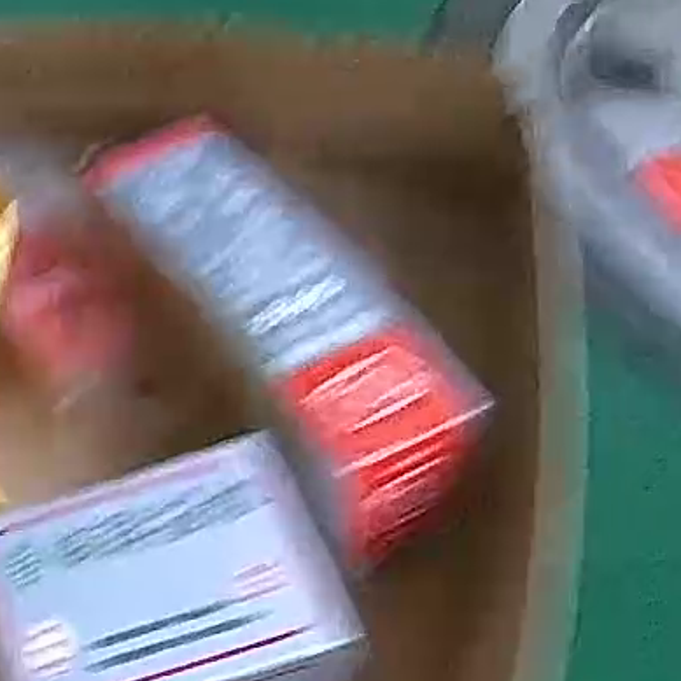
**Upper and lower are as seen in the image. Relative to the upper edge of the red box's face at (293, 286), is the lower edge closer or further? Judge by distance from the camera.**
closer

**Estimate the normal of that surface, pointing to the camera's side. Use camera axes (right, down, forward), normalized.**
(0.01, -0.70, -0.71)

